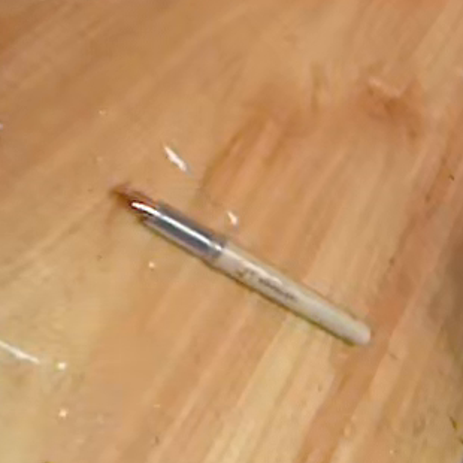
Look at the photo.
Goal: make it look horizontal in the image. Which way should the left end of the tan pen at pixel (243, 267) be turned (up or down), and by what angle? turn it down by 30°
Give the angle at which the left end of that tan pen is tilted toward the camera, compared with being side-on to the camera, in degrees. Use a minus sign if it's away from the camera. 25
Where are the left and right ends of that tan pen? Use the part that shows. (114, 193) and (369, 340)
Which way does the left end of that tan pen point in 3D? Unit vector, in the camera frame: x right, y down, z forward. [-0.80, -0.46, -0.39]
